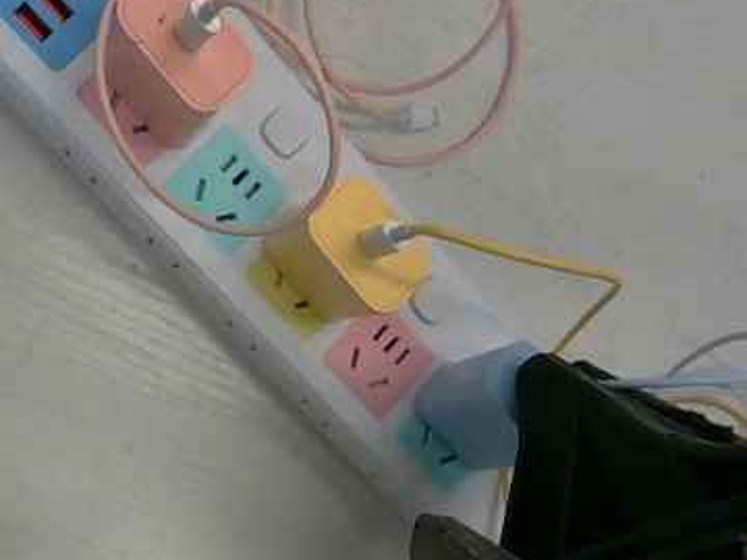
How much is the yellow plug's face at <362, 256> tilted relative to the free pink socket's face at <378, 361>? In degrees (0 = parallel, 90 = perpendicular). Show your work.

Normal (right, down, forward): (0.43, -0.19, -0.88)
Other normal: (0.43, -0.12, -0.90)
Result: 4 deg

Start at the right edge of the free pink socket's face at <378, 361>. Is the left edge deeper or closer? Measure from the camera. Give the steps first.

Normal (right, down, forward): (0.43, -0.12, -0.90)
Result: closer

